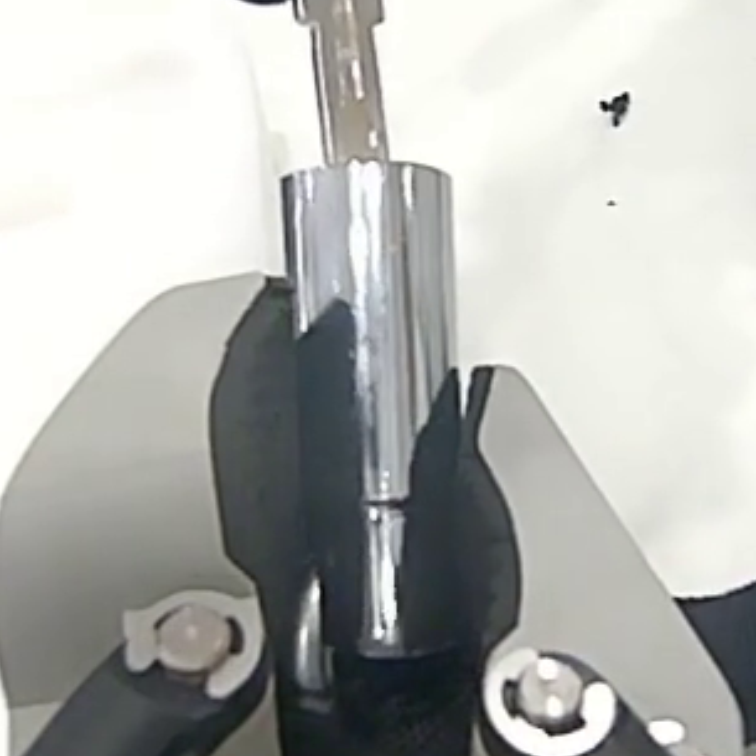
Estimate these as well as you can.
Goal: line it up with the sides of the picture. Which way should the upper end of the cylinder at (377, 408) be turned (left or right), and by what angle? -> Turn it 2 deg right
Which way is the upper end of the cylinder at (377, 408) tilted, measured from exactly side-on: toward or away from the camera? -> Away
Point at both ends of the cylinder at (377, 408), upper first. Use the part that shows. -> (368, 160) and (386, 658)
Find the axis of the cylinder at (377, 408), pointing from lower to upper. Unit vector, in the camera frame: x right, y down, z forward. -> (-0.04, -0.99, 0.17)
